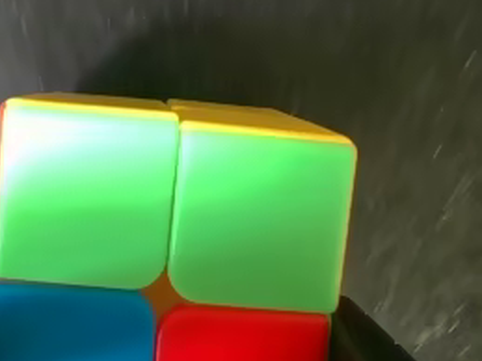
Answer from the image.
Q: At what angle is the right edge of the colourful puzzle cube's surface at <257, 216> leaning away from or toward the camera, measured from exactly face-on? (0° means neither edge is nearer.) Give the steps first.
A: Normal (right, down, forward): [0.22, 0.08, -0.97]
Result: Away by 14°
